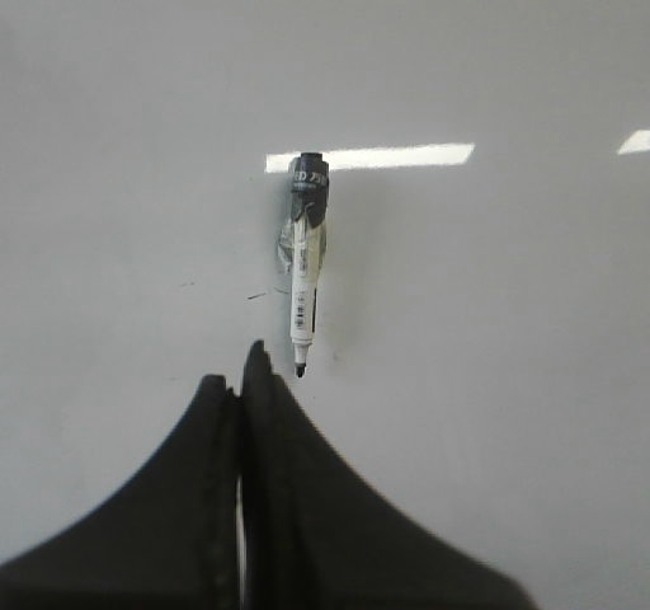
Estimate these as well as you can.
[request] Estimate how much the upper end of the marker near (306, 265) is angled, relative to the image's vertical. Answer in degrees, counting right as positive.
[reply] 3
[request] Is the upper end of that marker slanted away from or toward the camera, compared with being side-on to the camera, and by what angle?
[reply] toward the camera by 13°
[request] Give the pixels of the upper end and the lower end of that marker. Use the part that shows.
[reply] (312, 152) and (300, 376)
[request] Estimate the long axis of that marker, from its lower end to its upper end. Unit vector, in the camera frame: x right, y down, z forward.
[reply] [0.06, -0.96, -0.27]
